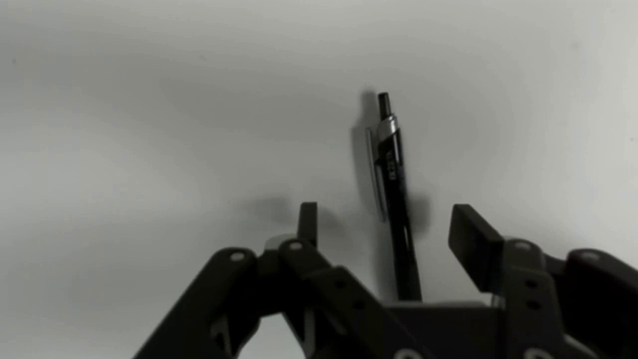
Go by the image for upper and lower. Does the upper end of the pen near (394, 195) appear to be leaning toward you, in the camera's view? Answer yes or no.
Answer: yes
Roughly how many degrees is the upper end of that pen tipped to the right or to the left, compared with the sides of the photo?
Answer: 8 degrees left
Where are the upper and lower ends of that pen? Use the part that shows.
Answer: (379, 93) and (409, 301)
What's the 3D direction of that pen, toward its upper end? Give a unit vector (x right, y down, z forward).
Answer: (-0.19, -0.94, -0.27)
